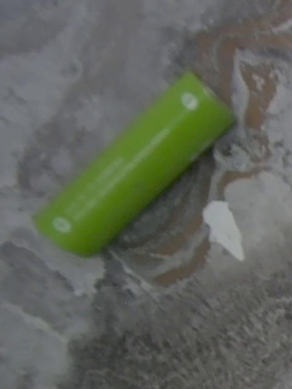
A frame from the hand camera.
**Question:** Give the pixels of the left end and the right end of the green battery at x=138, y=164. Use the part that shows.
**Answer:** x=56, y=244 and x=212, y=91

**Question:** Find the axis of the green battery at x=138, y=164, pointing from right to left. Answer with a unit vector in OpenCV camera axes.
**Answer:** (-0.63, 0.71, 0.33)

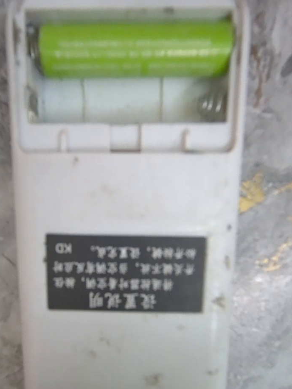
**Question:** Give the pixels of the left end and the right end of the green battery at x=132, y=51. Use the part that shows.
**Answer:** x=33, y=51 and x=232, y=51

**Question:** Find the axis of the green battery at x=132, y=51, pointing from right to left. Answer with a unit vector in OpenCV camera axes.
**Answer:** (-1.00, -0.02, -0.05)

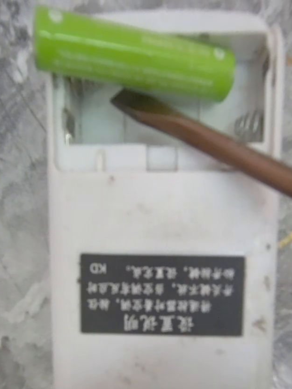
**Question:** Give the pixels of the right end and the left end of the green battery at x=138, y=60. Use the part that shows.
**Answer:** x=233, y=80 and x=34, y=38

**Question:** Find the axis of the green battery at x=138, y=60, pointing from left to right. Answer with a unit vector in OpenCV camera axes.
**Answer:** (0.99, 0.10, 0.14)

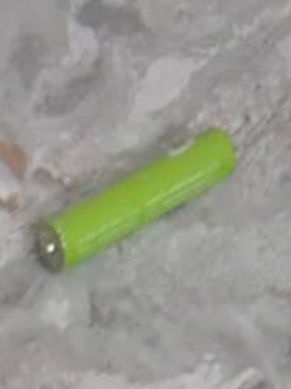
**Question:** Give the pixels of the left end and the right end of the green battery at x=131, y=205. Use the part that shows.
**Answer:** x=36, y=255 and x=234, y=149

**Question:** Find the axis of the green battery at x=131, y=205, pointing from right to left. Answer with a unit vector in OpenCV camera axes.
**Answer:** (-0.77, 0.34, -0.54)

